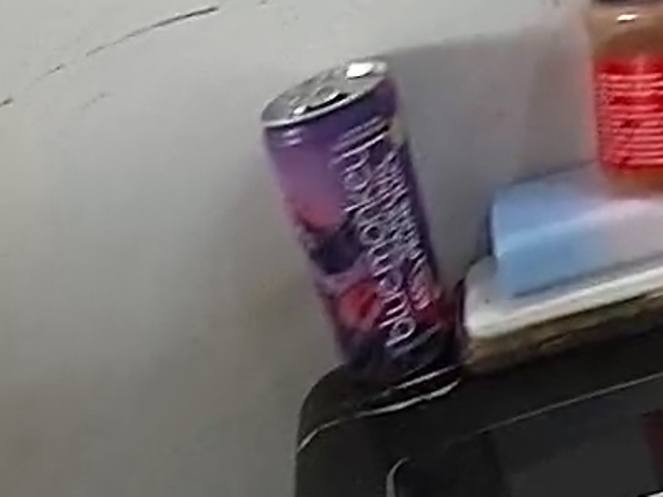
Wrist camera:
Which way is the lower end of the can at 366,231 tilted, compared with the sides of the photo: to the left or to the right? To the right.
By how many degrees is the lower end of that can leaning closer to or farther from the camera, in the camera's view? Farther from the camera by 26°.
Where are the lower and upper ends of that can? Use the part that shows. 420,390 and 319,72
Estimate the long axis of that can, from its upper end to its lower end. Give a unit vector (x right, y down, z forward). [0.35, 0.84, 0.42]
